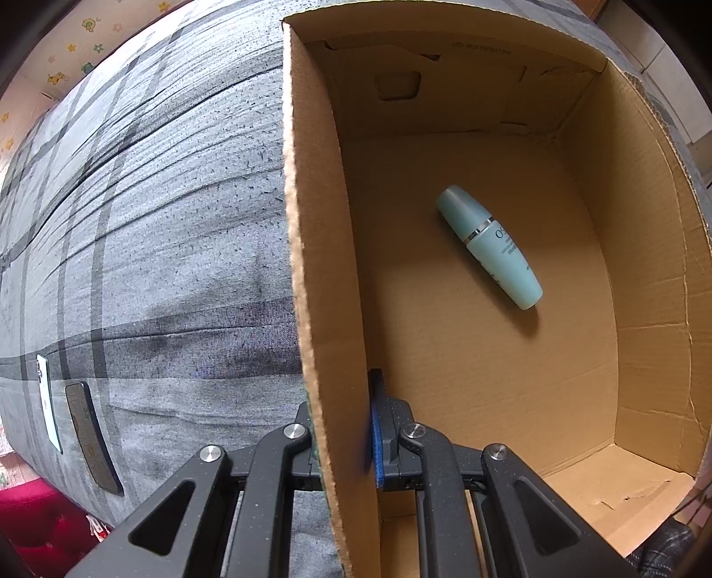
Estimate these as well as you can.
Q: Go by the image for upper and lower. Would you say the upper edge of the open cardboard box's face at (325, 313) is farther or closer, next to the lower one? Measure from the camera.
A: Farther
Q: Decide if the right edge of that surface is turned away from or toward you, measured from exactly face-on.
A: Away
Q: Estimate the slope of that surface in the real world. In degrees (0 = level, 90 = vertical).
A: 79°
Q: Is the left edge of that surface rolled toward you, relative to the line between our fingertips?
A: Yes
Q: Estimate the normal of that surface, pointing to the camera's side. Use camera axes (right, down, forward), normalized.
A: x=0.95, y=-0.17, z=-0.28
